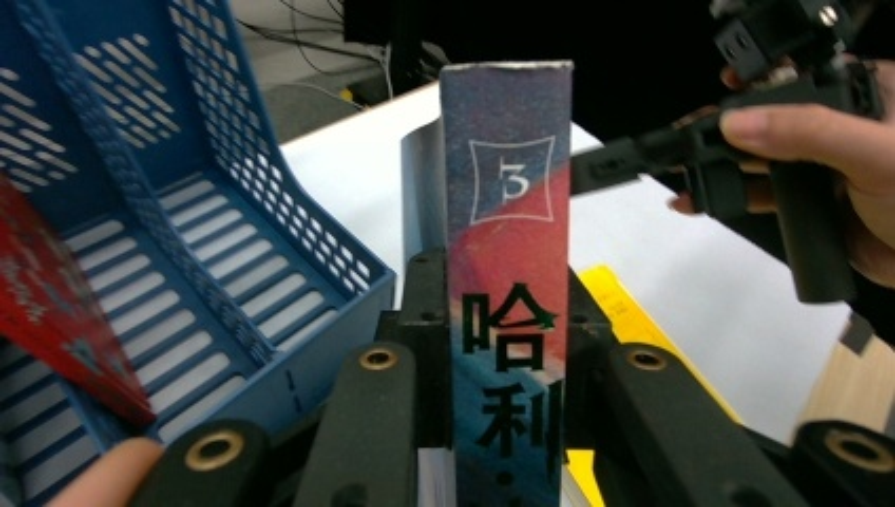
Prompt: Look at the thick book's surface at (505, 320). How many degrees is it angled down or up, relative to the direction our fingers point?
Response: Up by 7 deg.

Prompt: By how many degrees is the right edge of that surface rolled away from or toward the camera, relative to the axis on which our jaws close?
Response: 0 deg.

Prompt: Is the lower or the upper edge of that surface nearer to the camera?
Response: Upper.

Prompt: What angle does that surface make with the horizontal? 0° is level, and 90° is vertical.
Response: 50 deg.

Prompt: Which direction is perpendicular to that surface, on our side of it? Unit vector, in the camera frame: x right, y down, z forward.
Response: [0.00, 0.18, -0.98]

